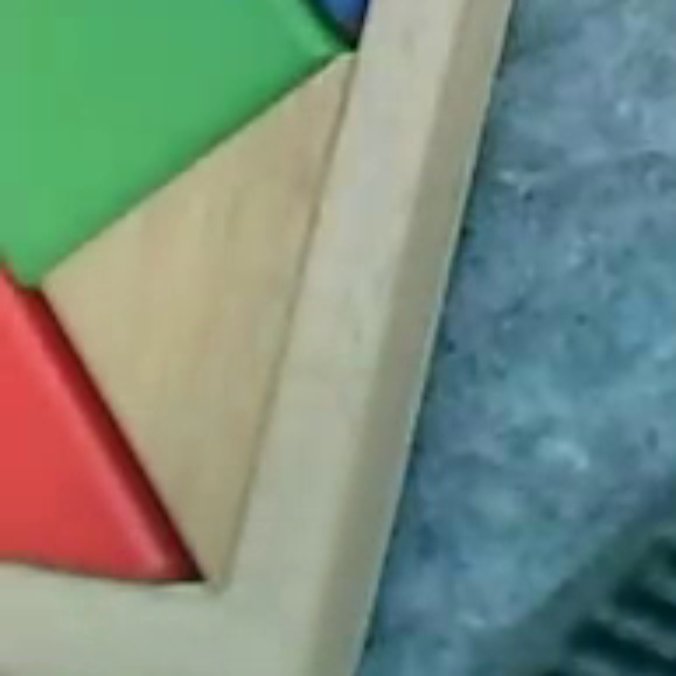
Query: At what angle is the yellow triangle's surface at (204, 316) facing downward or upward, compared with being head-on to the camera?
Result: 5 degrees upward
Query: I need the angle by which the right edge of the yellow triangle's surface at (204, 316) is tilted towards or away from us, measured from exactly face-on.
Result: 32 degrees towards us
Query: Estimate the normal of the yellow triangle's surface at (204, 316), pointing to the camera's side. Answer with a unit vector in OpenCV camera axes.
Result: x=-0.48, y=-0.06, z=-0.88
